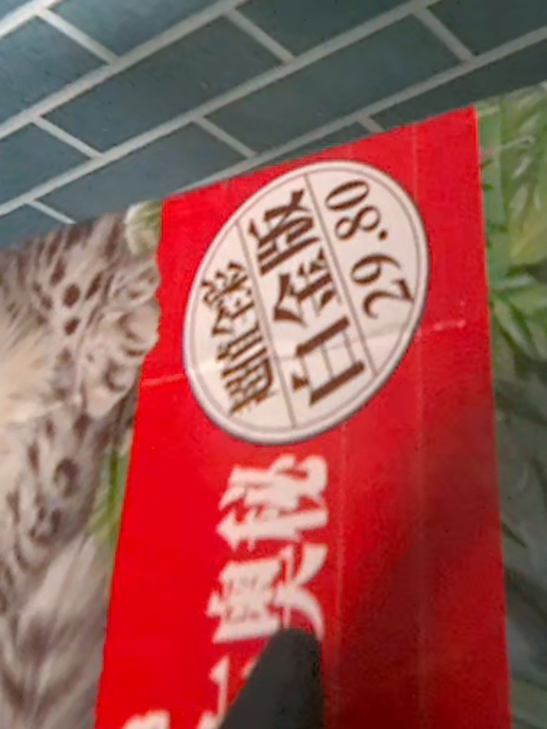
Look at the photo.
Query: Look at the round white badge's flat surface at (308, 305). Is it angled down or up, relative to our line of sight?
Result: up
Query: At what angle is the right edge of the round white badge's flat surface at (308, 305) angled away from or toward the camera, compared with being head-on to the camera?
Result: 37 degrees toward the camera
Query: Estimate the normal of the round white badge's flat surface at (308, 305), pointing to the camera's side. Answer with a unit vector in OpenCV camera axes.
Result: x=-0.56, y=-0.38, z=-0.73
